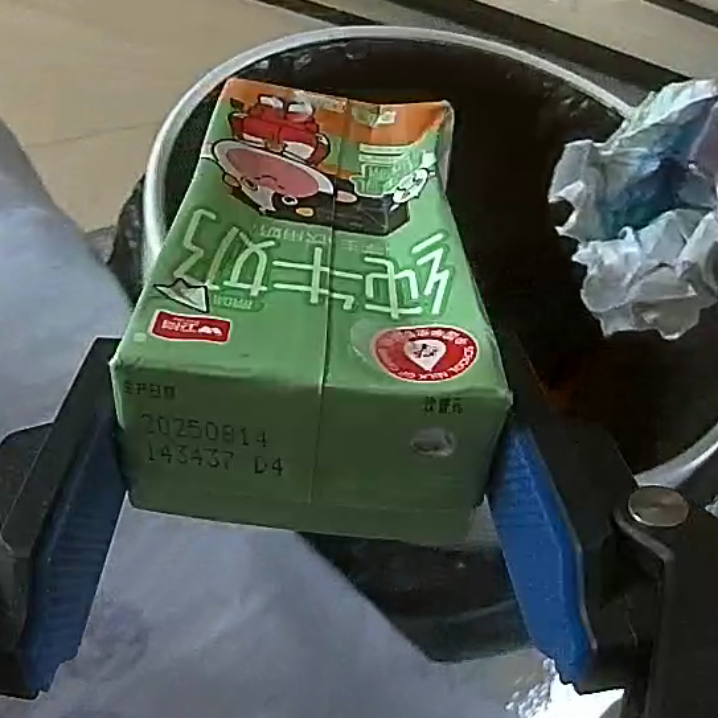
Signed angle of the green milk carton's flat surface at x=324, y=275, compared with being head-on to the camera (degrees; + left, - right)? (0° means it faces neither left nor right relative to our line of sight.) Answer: -10
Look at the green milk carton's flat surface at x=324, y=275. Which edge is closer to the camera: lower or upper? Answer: The lower edge.
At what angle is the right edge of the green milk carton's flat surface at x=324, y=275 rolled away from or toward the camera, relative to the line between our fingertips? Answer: Away from the camera by 5 degrees.
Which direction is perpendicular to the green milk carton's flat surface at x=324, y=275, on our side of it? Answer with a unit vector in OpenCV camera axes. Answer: [0.13, -0.73, -0.67]
